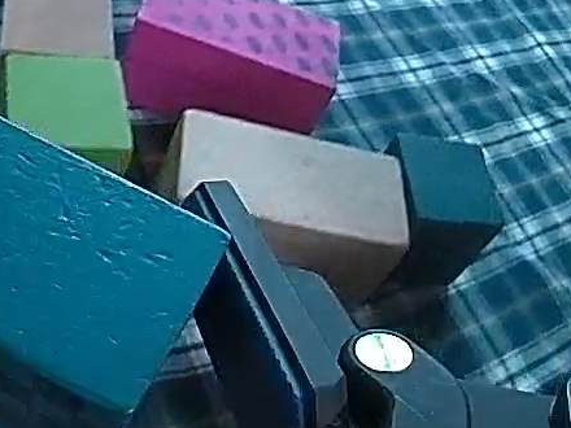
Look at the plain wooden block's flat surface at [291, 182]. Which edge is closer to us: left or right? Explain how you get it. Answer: Normal (right, down, forward): x=0.38, y=-0.55, z=-0.74
Result: Left
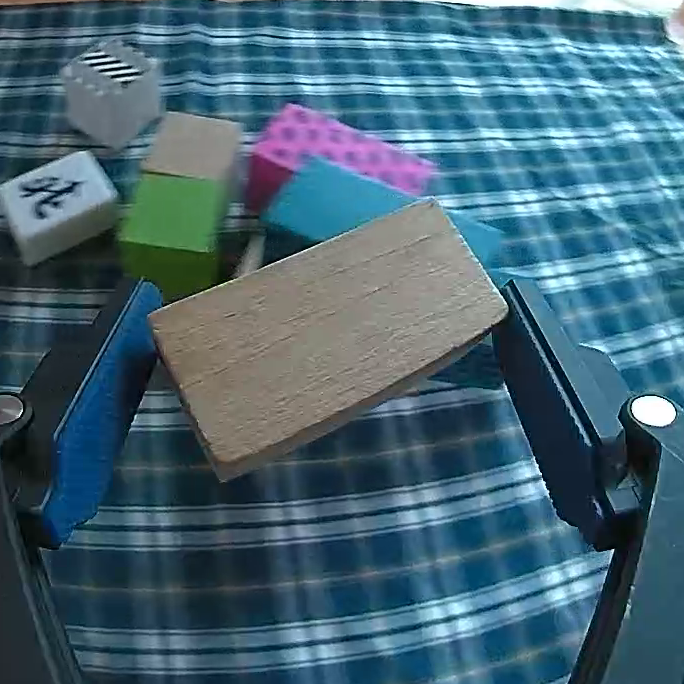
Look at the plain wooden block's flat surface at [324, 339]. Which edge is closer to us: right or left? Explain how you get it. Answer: Normal (right, down, forward): x=0.17, y=-0.30, z=-0.94
Result: Left
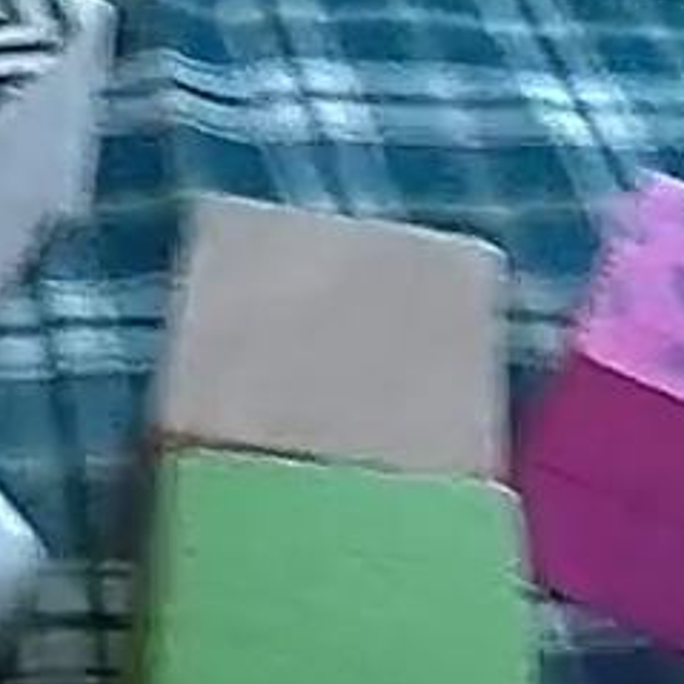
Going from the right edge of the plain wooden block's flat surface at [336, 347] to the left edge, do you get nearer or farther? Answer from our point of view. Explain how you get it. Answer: Normal (right, down, forward): x=0.18, y=-0.67, z=-0.72
Result: Nearer
